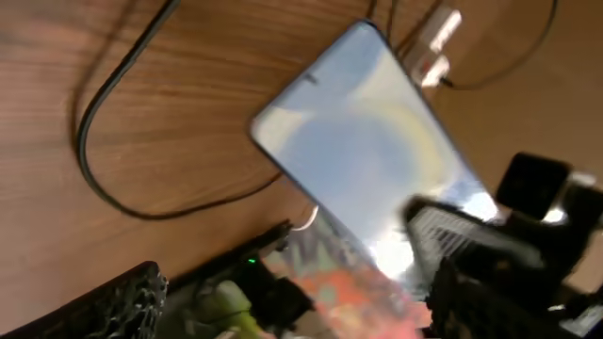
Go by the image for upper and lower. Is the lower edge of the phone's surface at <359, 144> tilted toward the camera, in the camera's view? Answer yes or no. No
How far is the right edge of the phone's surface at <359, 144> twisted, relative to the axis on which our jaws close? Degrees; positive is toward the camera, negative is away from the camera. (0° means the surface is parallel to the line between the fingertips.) -14
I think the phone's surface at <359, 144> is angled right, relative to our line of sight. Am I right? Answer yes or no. Yes
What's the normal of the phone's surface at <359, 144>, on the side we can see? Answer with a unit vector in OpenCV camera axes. (0.25, 0.28, -0.93)
